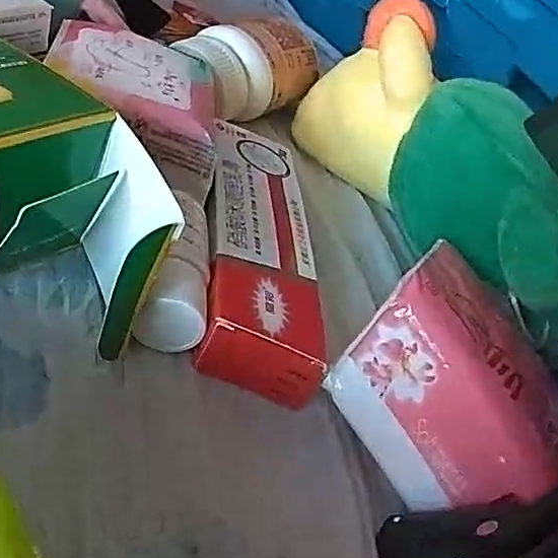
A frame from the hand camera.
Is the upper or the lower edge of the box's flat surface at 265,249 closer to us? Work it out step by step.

Normal (right, down, forward): x=0.47, y=-0.69, z=-0.55
Result: The lower edge.

